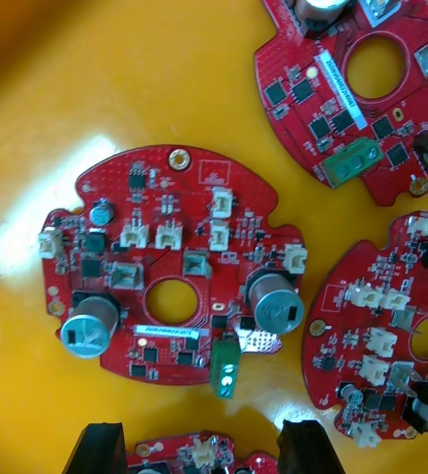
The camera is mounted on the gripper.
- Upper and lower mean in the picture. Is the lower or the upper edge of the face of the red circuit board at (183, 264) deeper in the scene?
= The lower edge
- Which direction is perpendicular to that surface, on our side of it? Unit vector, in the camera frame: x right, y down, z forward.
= x=0.05, y=0.28, z=-0.96
